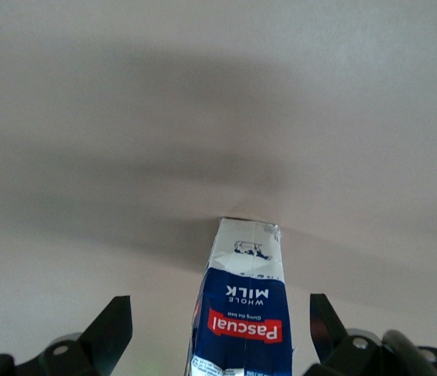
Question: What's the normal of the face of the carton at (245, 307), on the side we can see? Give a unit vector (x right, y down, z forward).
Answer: [0.07, -0.90, -0.42]

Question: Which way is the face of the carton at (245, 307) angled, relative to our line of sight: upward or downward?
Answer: Up

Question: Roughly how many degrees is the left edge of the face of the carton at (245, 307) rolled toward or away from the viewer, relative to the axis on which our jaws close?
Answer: Toward by 7 deg

